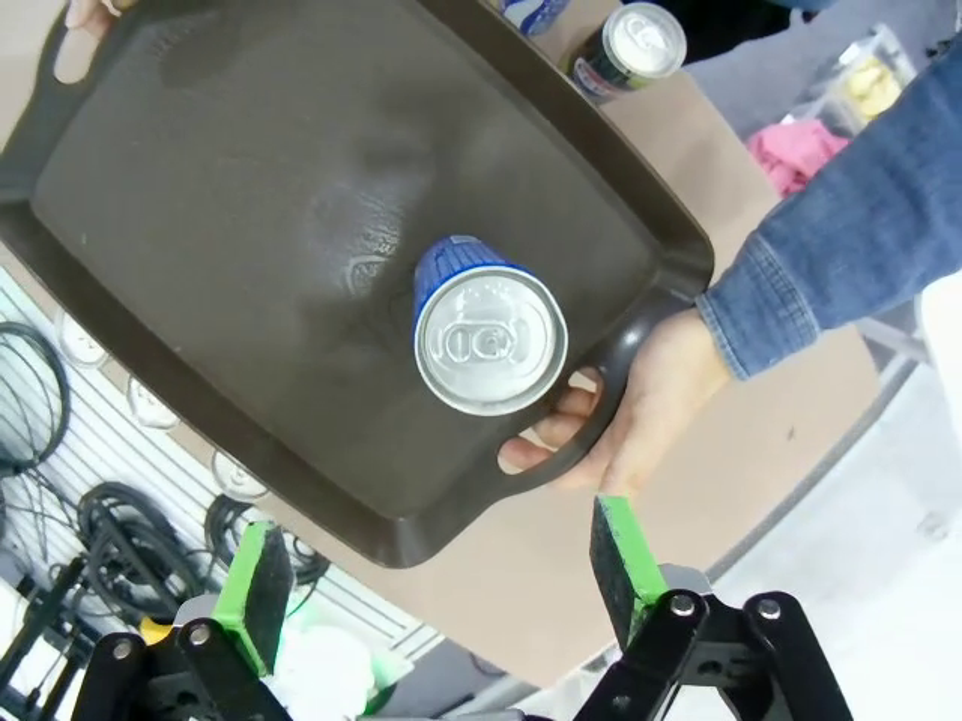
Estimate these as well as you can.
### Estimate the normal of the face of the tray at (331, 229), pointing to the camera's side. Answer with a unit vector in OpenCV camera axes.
(0.10, 0.36, -0.93)

